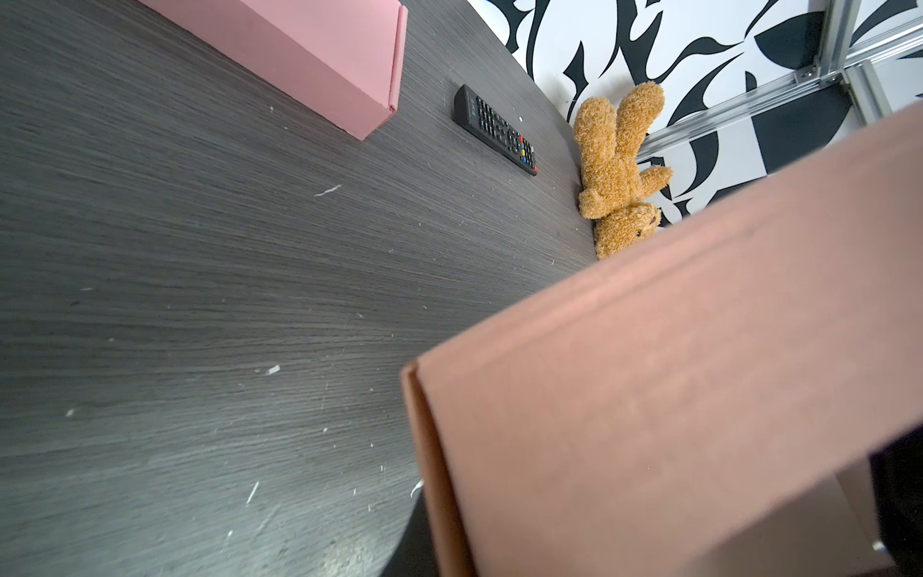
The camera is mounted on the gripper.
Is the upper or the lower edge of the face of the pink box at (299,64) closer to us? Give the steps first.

Normal (right, down, forward): [0.02, 0.95, -0.31]
Result: upper

